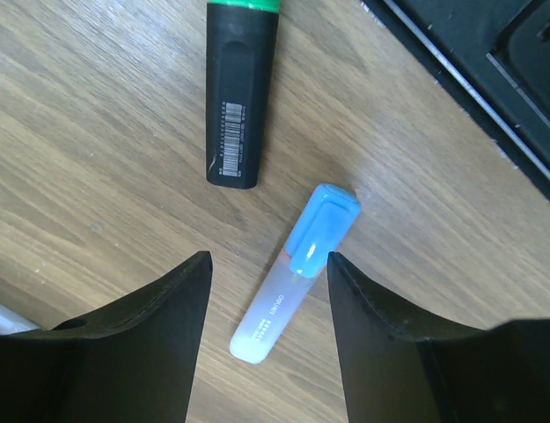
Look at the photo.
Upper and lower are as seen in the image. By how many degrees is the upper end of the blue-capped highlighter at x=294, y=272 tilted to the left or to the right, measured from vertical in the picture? right by 31 deg
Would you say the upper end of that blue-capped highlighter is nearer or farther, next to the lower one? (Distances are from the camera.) nearer
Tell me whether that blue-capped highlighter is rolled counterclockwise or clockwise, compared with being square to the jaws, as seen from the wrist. CW
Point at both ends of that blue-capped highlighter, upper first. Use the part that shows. x=343, y=190 and x=241, y=360
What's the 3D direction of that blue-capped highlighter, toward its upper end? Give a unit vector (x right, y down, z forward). [0.41, -0.80, -0.45]
